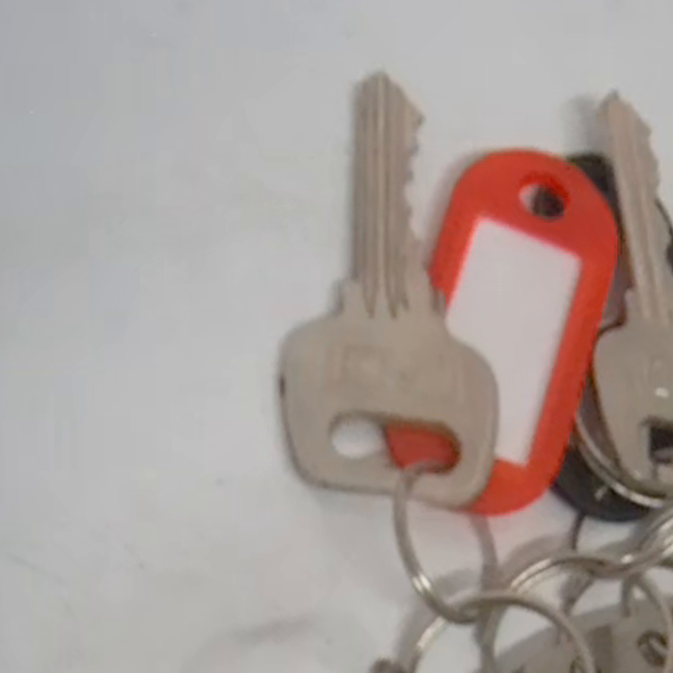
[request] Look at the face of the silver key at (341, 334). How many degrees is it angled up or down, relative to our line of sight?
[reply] Up by 36 degrees.
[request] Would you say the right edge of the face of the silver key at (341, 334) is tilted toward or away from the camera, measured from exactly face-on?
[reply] Away.
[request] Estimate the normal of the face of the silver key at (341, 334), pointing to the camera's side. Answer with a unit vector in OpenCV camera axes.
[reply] (0.20, -0.57, -0.80)
